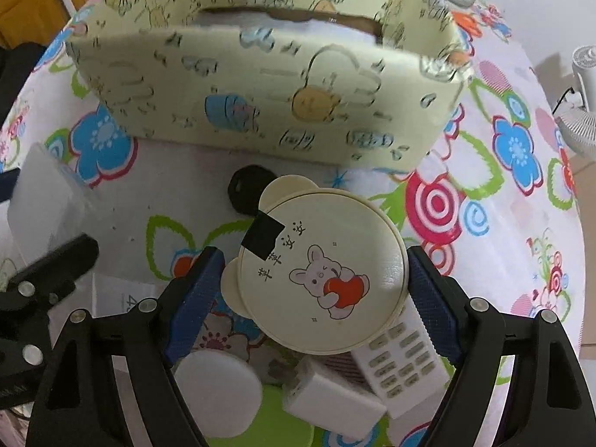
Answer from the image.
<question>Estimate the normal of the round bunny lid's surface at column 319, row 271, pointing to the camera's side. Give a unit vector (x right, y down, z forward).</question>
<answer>[-0.12, -0.07, -0.99]</answer>
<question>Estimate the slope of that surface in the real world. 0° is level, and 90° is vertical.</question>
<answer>13°.</answer>
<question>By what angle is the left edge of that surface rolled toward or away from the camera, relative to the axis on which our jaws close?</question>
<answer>4° away.</answer>
